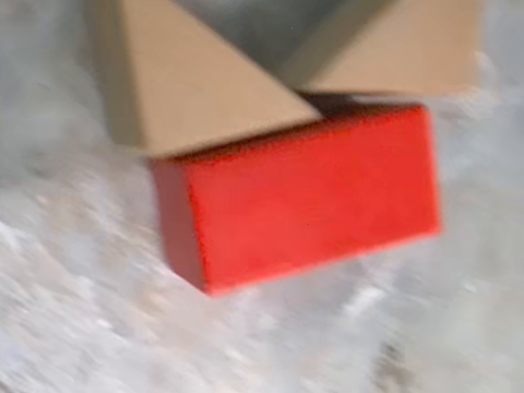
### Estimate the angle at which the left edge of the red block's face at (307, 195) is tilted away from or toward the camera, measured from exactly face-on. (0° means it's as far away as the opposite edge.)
27 degrees toward the camera

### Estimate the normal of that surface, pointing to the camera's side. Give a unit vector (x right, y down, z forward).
[0.41, 0.12, -0.91]

